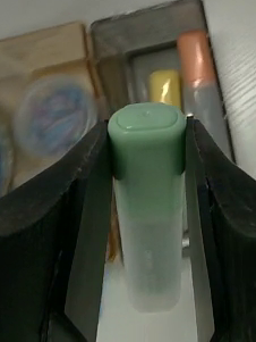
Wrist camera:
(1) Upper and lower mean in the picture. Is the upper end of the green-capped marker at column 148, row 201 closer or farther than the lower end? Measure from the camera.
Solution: closer
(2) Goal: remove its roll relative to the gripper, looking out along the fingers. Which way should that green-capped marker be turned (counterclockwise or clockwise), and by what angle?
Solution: turn it 1 degree CW
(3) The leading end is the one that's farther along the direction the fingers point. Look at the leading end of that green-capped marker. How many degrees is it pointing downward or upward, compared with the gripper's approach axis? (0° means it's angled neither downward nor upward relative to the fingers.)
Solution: 71 degrees up
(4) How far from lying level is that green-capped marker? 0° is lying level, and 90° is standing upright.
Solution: 45 degrees
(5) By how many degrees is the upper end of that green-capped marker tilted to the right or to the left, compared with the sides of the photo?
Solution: 3 degrees left
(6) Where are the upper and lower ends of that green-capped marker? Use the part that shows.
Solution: column 142, row 102 and column 155, row 311
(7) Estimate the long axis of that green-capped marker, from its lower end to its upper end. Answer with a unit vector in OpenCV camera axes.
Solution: (-0.07, -0.72, -0.69)
